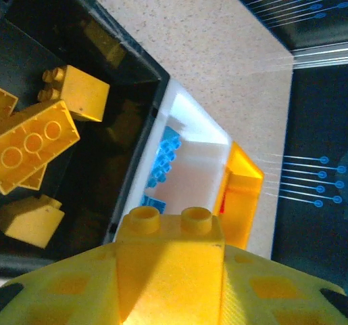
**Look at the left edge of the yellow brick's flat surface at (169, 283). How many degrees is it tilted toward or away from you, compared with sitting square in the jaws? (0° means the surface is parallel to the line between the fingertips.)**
Toward by 1 degree

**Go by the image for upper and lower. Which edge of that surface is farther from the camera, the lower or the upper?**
Lower

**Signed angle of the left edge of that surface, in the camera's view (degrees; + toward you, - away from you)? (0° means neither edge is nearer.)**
1

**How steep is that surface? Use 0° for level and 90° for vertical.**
49 degrees

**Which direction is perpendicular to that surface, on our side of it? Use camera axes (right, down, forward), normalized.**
x=0.03, y=0.20, z=-0.98

